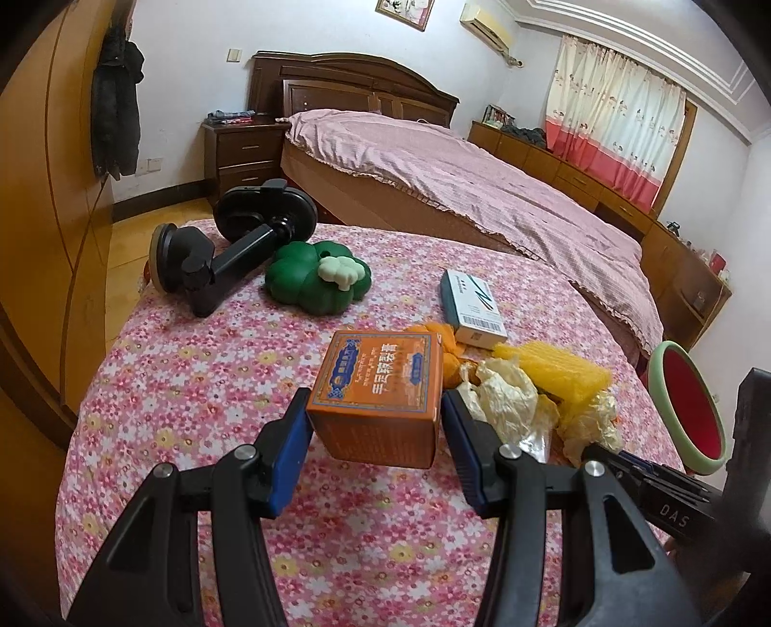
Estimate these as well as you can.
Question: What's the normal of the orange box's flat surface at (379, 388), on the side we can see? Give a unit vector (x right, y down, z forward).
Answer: [-0.10, -0.75, -0.65]

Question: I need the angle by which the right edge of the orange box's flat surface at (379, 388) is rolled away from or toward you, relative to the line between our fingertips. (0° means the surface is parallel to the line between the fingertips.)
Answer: 7° toward

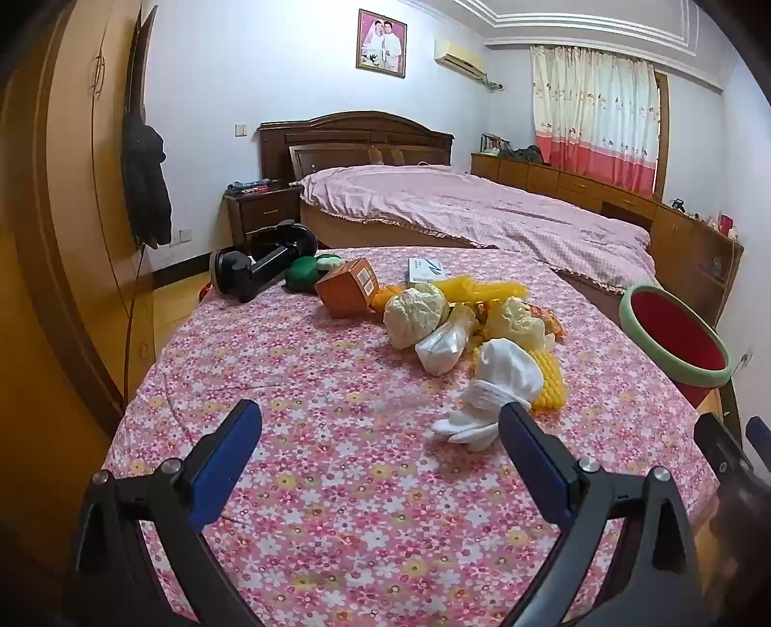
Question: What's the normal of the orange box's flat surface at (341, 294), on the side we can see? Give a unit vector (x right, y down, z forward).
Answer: [-0.22, 0.47, -0.86]

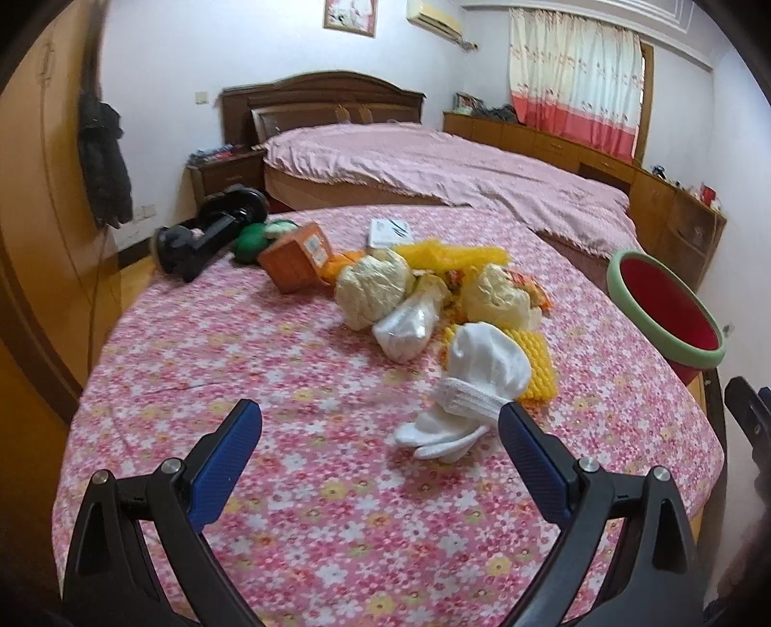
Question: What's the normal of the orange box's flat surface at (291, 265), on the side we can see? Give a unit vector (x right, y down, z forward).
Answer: [-0.12, 0.59, -0.80]

